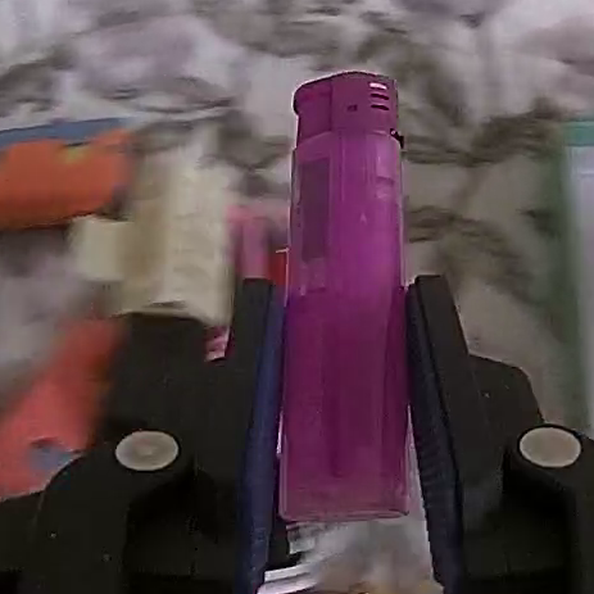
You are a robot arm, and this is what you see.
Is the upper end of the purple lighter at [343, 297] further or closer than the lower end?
further
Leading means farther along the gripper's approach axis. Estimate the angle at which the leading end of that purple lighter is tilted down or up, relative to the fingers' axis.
41 degrees up
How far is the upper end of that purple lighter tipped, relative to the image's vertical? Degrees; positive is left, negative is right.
-1
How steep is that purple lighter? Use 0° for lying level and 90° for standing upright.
1 degree
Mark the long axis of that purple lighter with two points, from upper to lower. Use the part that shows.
[345, 72] and [340, 521]
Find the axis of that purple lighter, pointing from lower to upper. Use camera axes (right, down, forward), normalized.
x=0.04, y=-0.94, z=0.33
